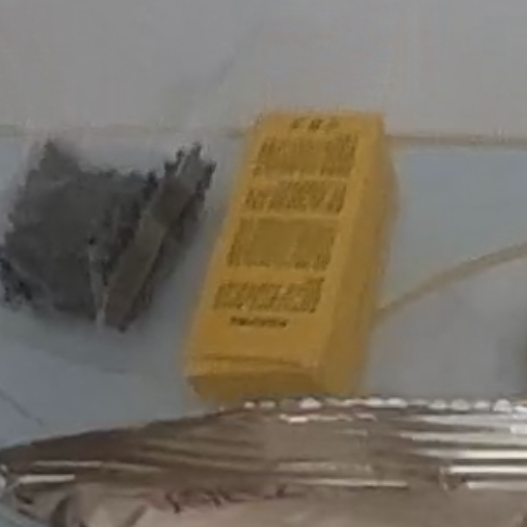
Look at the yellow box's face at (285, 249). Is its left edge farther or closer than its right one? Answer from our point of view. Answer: farther
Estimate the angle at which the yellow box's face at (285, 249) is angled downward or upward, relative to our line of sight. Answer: 37 degrees upward
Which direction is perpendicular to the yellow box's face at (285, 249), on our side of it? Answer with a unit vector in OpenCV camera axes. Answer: (-0.28, -0.57, -0.77)
